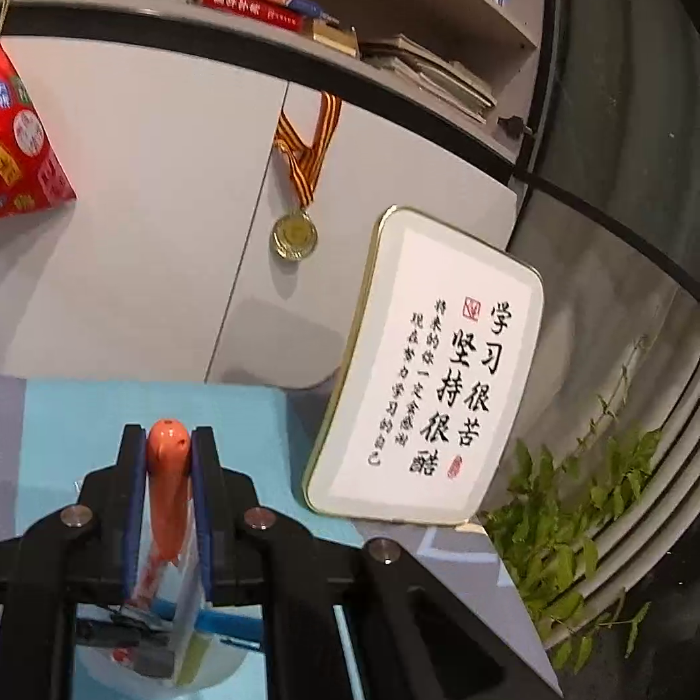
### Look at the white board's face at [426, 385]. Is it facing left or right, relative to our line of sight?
right

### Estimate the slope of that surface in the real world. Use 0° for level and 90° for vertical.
65°

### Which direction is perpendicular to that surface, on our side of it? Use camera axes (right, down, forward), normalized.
[0.36, 0.15, -0.92]

